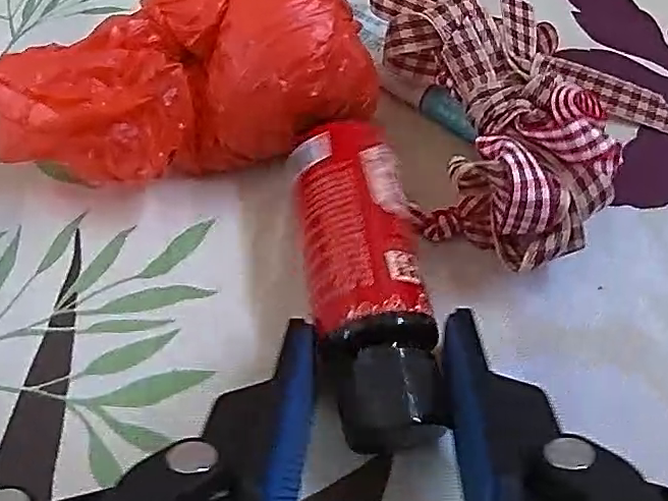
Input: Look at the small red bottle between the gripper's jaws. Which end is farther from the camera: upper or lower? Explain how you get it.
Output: Ends: lower (401, 449); upper (332, 123)
Axis, upper to lower (right, down, forward): [0.16, 0.86, -0.48]
Result: Upper
